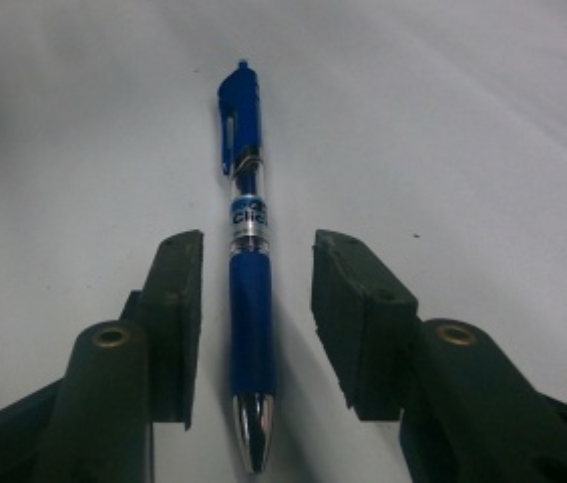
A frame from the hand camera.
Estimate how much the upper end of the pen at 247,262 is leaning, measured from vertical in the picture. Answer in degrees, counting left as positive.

2

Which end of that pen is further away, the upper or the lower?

Upper.

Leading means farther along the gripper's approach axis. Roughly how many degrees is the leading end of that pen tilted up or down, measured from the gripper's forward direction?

38 deg up.

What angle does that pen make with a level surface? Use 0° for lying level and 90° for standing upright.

0 deg.

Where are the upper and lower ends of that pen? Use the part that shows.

238,61 and 256,471

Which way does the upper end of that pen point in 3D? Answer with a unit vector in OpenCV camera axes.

[-0.08, -0.83, 0.56]

